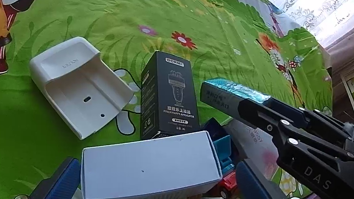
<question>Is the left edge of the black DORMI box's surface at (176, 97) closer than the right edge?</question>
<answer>Yep</answer>
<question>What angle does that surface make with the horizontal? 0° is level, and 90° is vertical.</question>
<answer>1 degree</answer>
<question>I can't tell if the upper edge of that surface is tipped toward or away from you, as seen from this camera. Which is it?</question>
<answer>Away</answer>
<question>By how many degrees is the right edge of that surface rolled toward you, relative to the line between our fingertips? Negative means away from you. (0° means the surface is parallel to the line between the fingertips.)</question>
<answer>-24</answer>
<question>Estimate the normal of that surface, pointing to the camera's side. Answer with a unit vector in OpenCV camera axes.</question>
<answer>[0.49, -0.47, -0.73]</answer>
